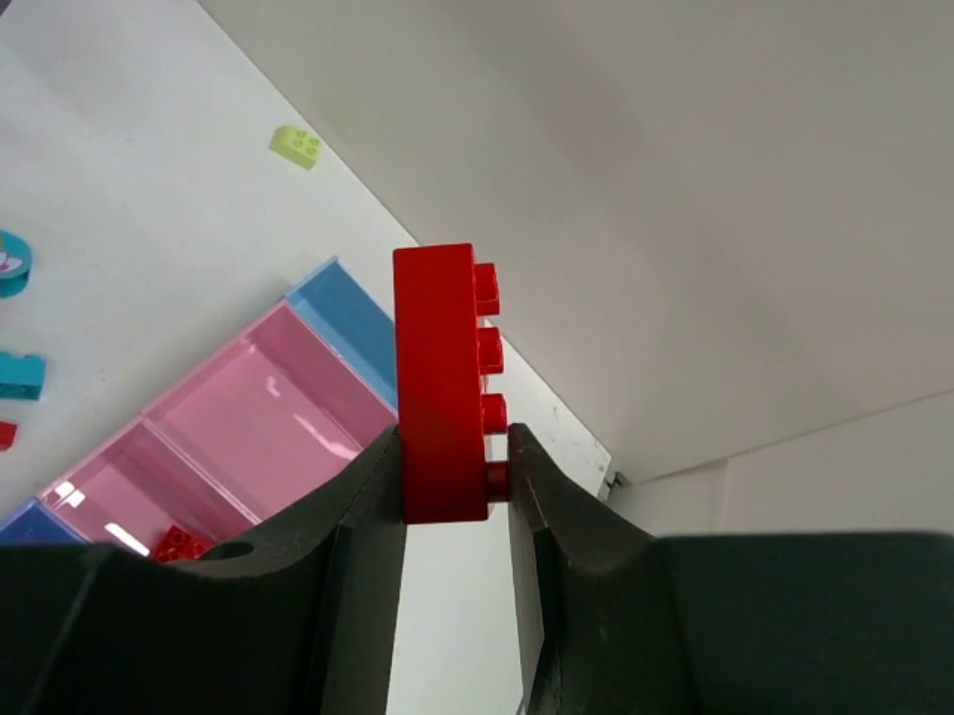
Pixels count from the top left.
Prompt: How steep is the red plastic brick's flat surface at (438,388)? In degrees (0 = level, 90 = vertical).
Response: 46°

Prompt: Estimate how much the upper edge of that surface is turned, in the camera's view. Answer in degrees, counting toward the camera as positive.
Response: -2

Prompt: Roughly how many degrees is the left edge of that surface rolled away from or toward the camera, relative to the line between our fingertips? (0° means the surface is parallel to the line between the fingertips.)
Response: 2° away

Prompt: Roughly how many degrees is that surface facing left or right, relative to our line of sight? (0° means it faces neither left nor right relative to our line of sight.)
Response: 6° left

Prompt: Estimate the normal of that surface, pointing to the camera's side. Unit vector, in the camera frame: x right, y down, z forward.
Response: [-0.04, -0.08, -1.00]

